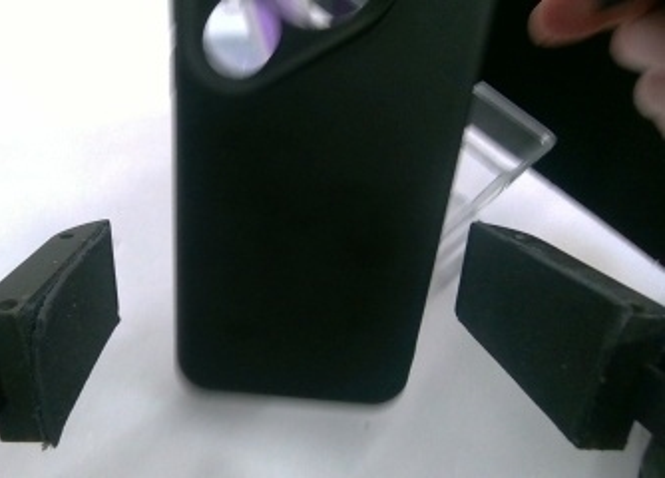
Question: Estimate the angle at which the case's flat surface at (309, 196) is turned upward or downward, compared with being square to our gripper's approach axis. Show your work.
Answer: Normal (right, down, forward): x=0.15, y=0.32, z=-0.94
Fingers: x=-0.19, y=-0.30, z=0.93
Result: downward by 1 degree

